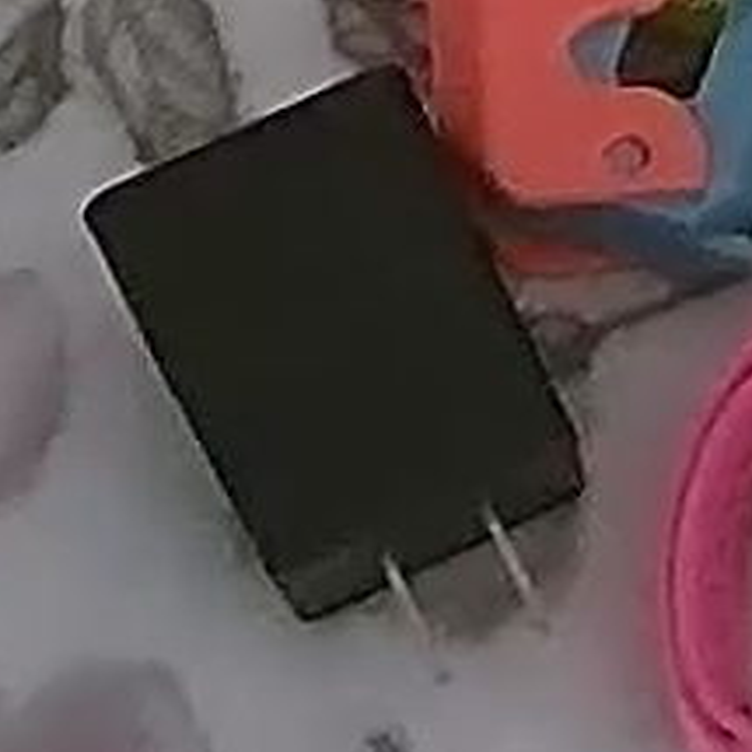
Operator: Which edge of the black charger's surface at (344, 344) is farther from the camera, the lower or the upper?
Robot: Upper.
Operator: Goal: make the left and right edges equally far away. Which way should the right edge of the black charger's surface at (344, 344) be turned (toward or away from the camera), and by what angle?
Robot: Turn it away from the camera by 8 degrees.
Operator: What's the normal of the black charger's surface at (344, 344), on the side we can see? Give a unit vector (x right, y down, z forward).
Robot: x=-0.13, y=-0.21, z=-0.97
